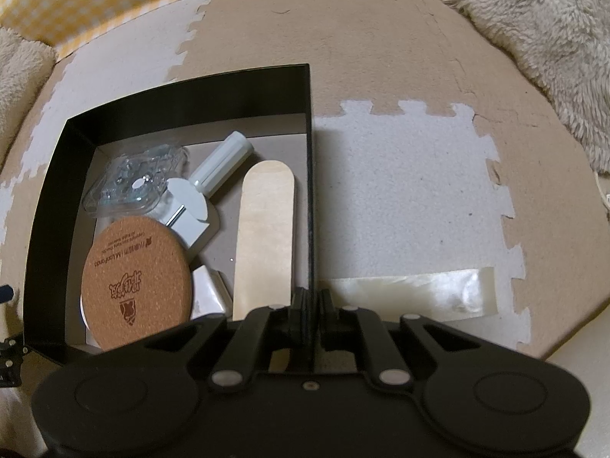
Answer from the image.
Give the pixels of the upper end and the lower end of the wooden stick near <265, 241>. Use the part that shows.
<270, 160> and <263, 322>
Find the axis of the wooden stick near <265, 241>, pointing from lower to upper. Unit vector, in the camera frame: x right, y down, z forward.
(0.01, -0.96, 0.29)
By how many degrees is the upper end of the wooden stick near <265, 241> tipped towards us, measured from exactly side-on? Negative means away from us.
-15
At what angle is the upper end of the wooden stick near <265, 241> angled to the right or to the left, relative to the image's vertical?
To the right by 3°
